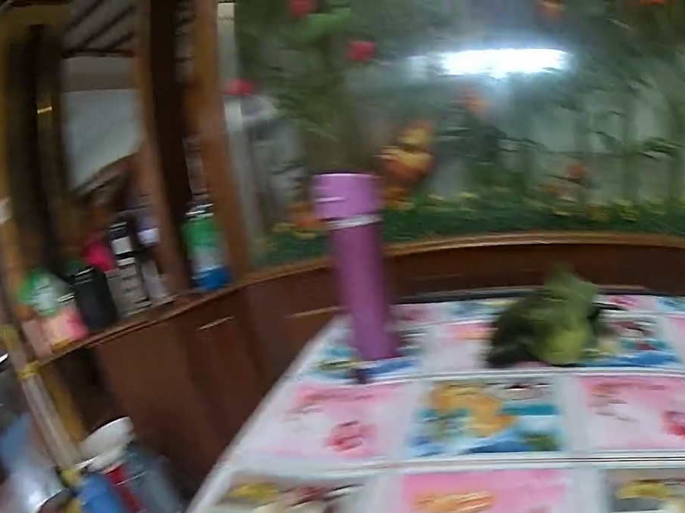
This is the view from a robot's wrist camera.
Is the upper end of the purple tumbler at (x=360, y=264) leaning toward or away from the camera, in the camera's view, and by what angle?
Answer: 11 degrees toward
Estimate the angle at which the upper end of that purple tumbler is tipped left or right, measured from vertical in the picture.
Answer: 9 degrees left
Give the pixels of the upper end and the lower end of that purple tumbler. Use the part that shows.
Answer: (x=346, y=168) and (x=377, y=362)
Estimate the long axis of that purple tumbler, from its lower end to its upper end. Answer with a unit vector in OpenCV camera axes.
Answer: x=-0.19, y=-0.97, z=-0.16
